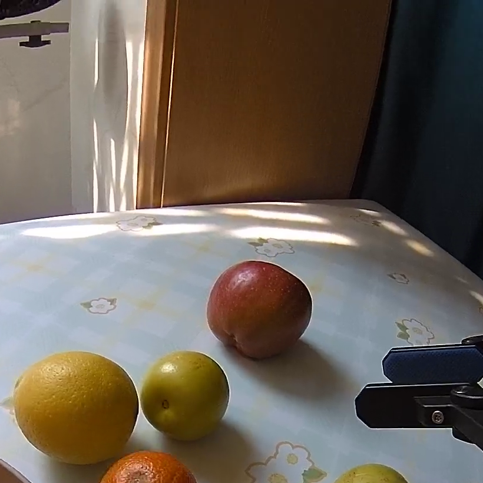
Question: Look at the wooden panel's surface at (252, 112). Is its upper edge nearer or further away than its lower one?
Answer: nearer

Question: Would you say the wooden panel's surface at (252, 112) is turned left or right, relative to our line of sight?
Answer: right

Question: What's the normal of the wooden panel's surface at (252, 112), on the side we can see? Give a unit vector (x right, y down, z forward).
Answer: (0.46, 0.48, -0.75)

